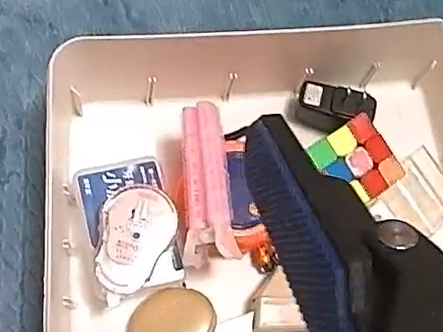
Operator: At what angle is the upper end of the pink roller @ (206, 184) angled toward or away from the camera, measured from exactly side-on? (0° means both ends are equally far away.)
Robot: 15 degrees away
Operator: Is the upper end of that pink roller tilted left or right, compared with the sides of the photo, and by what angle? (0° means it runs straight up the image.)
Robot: 5 degrees left
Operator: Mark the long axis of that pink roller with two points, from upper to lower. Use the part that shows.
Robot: (198, 102) and (212, 265)
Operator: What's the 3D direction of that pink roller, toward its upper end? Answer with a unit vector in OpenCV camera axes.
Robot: [-0.11, -0.95, 0.28]
